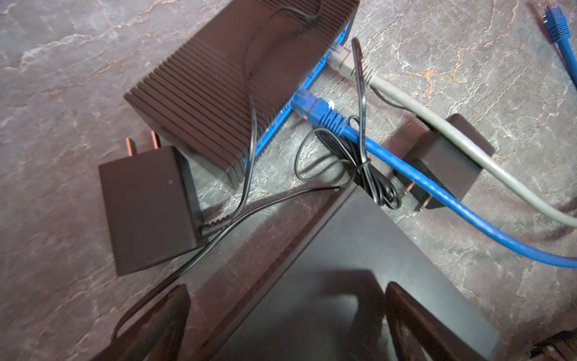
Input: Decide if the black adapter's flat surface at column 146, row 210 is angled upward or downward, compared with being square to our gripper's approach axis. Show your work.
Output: Normal (right, down, forward): x=0.14, y=-0.25, z=-0.96
Fingers: x=-0.02, y=-0.45, z=0.89
Result: Up.
